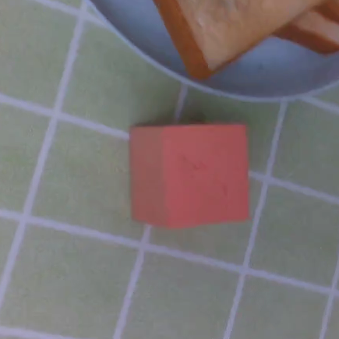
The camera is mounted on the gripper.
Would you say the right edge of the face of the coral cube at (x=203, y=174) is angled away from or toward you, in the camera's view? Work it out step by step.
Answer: Normal (right, down, forward): [0.40, 0.04, -0.91]
Result: away from me
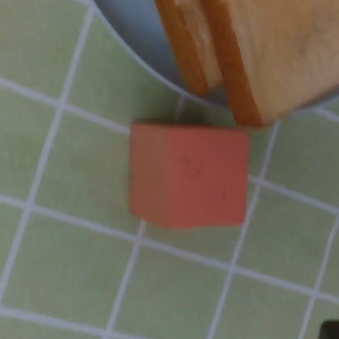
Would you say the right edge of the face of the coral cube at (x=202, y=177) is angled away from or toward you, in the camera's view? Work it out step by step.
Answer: Normal (right, down, forward): [0.46, 0.08, -0.88]
Result: away from me
